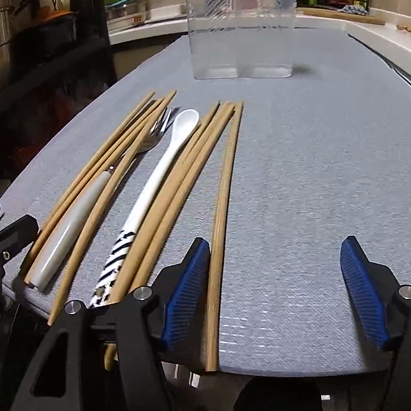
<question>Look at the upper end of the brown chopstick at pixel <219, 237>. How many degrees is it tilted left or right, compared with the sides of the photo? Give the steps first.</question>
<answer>Ends: upper <239, 101>; lower <209, 371>
Result: 6° right.</answer>
